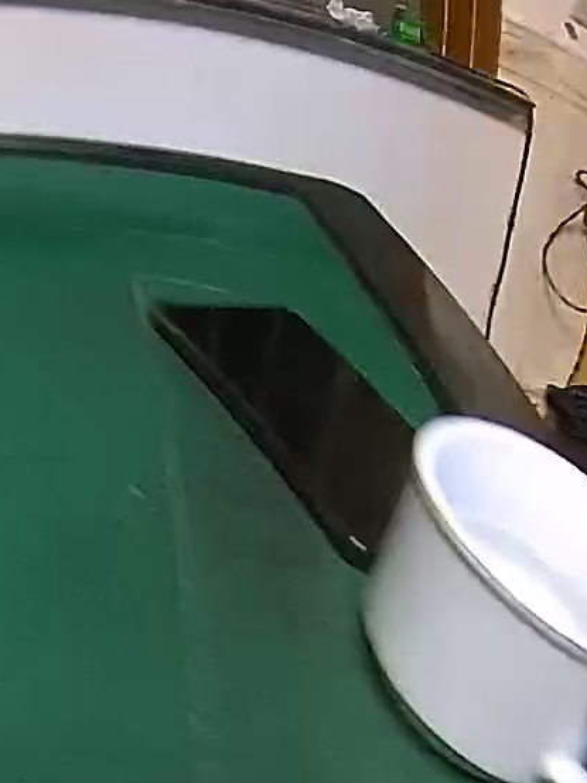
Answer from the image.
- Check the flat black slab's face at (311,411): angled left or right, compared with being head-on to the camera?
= Right
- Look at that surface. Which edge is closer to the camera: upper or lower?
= Lower
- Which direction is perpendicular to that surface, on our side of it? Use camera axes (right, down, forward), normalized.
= x=0.27, y=-0.84, z=-0.46
